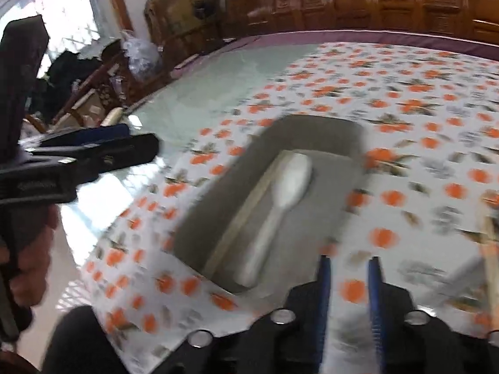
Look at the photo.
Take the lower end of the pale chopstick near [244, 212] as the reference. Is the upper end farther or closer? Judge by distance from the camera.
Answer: Farther
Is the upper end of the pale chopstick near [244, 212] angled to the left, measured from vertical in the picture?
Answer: No
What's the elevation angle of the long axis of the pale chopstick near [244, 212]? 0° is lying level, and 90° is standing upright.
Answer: 1 deg
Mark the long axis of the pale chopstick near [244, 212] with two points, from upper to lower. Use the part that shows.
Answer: [287, 149] and [204, 277]
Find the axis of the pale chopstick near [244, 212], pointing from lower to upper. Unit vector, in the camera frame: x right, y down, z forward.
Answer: (0.52, -0.73, 0.45)
